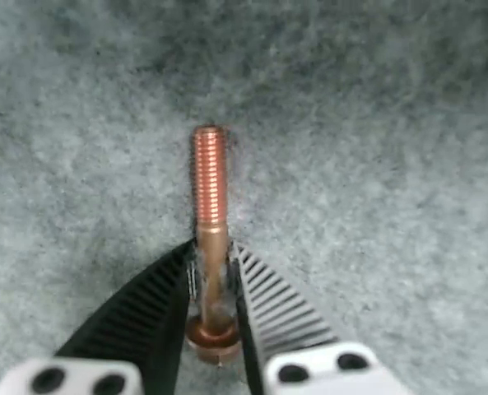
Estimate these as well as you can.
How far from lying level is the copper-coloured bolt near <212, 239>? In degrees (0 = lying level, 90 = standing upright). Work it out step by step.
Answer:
Ends: upper <210, 125>; lower <214, 363>
Axis, lower to upper (right, down, forward): x=0.00, y=-0.98, z=-0.22
Up: x=-0.10, y=0.32, z=-0.94
Result: 6°
